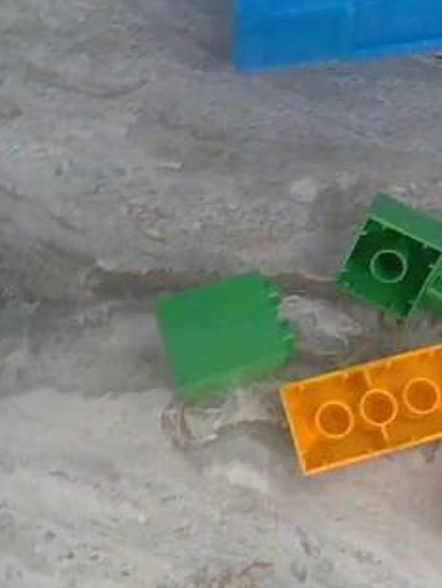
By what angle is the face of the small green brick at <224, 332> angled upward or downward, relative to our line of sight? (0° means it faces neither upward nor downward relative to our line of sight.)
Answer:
14 deg up
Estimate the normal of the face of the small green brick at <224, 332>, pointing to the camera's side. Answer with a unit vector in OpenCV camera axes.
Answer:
(-0.02, -0.29, -0.96)
